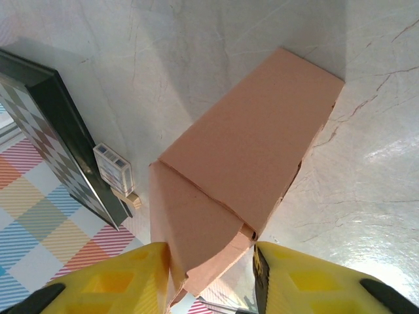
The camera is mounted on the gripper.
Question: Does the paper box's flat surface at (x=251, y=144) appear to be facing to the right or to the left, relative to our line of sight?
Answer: to the right

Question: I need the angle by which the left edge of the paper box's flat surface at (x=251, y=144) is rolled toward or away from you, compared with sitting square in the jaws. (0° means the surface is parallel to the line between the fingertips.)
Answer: toward me by 9°

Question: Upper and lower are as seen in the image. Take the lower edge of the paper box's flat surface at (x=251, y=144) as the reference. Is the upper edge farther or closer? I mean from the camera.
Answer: farther

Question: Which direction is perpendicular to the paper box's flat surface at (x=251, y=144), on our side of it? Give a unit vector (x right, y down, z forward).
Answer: (0.14, -0.54, -0.83)

